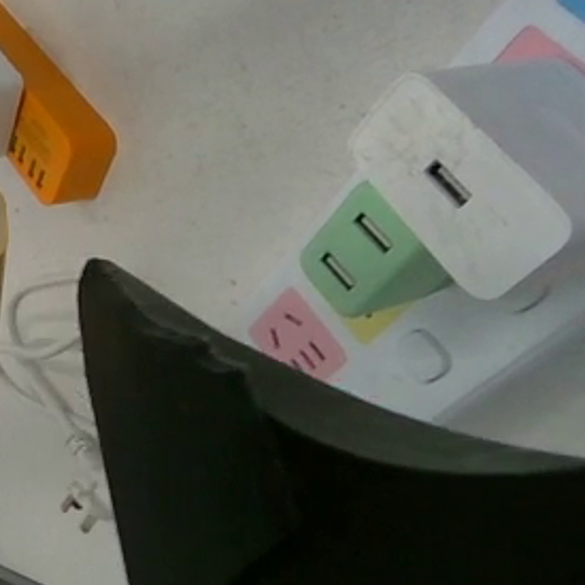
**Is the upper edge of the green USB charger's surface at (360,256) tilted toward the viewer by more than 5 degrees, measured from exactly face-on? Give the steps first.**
Normal (right, down, forward): x=-0.67, y=0.25, z=-0.70
Result: yes

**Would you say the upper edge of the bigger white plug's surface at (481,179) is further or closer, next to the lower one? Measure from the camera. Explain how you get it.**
Normal (right, down, forward): x=-0.70, y=0.20, z=-0.69
Result: closer

